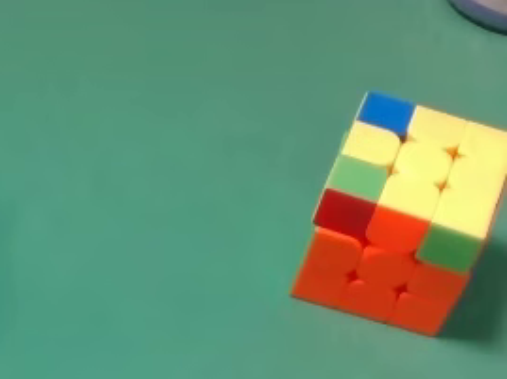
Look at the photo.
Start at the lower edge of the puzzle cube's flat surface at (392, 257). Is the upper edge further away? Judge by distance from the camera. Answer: No.
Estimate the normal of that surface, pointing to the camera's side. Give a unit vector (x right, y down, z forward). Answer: [-0.22, 0.68, -0.70]
